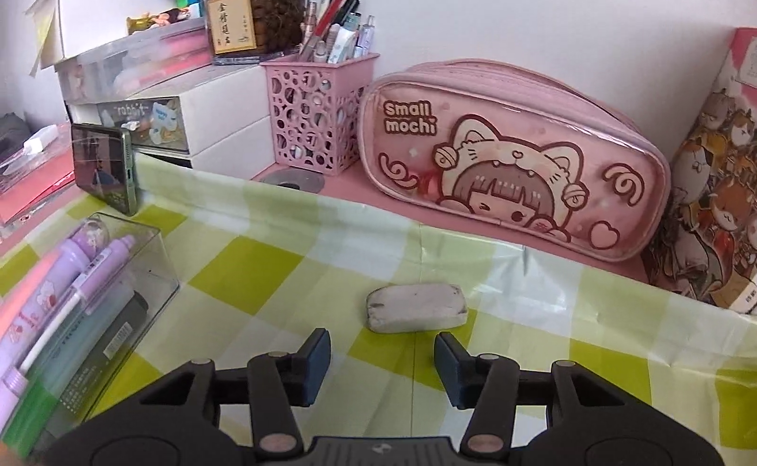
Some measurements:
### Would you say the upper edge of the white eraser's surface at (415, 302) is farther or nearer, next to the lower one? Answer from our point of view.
Farther

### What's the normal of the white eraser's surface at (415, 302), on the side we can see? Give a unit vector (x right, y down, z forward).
[0.02, -0.77, -0.64]

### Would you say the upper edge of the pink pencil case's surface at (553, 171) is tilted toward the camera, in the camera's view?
Yes

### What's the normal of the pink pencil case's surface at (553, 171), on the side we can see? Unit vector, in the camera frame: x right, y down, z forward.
[-0.32, 0.52, -0.79]

